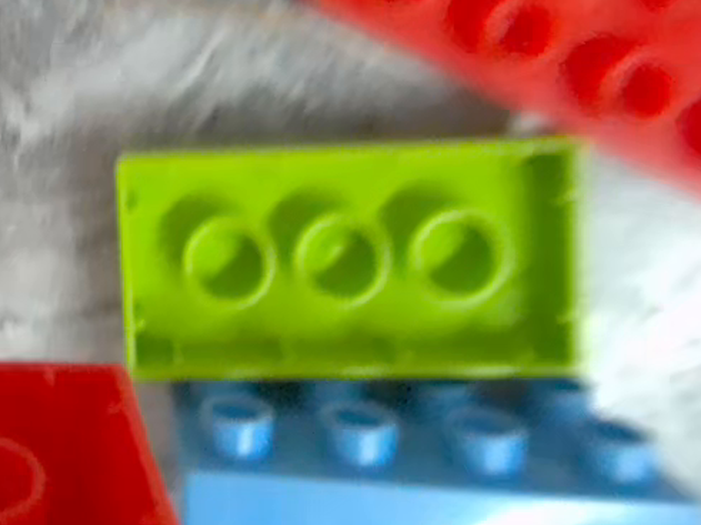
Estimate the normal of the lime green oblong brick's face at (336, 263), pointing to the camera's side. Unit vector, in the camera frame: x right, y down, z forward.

[0.21, 0.21, -0.95]

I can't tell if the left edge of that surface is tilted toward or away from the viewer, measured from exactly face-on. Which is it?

Toward the viewer

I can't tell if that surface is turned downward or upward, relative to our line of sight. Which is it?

Downward

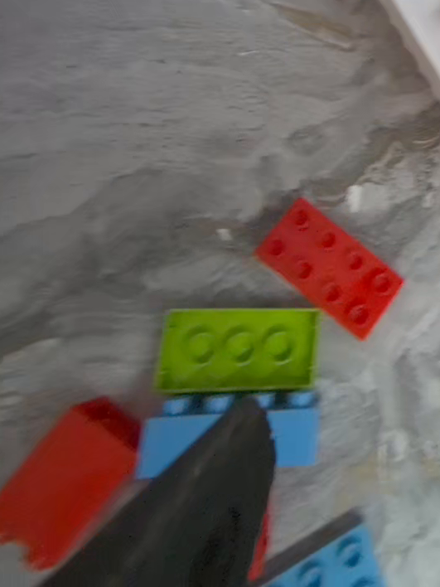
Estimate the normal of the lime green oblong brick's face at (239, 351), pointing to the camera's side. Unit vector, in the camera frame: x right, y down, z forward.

[-0.14, -0.03, -0.99]

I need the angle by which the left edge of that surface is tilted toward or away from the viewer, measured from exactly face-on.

Away from the viewer by 6°

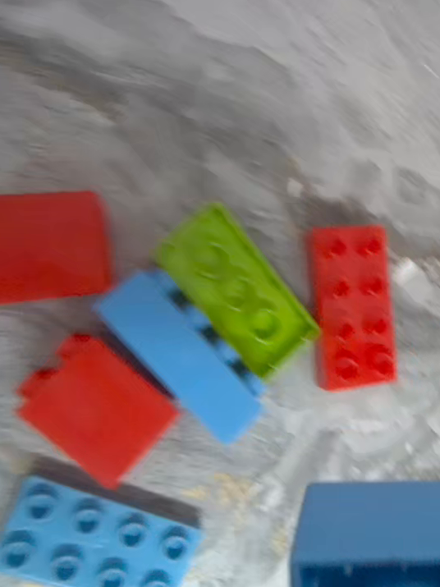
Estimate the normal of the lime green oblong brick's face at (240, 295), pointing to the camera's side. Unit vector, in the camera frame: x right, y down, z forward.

[0.10, 0.00, -1.00]

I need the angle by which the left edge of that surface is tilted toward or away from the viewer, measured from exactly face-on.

Toward the viewer by 8°

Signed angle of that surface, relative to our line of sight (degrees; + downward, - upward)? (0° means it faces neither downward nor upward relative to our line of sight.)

0

